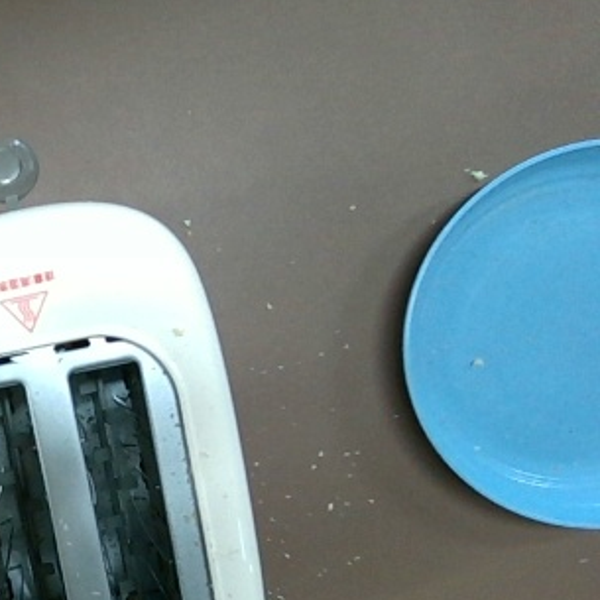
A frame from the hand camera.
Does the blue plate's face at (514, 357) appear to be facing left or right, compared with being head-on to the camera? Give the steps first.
Normal (right, down, forward): (0.33, -0.05, -0.94)
Result: right
